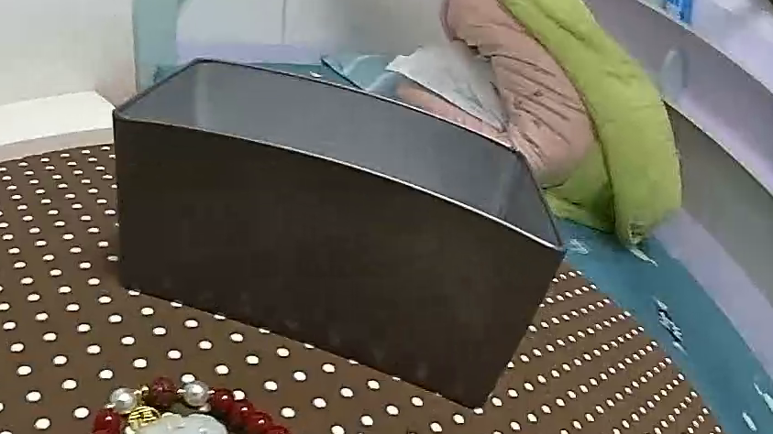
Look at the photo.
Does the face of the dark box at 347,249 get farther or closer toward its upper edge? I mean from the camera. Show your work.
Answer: Normal (right, down, forward): [-0.07, 0.43, -0.90]
Result: Closer.
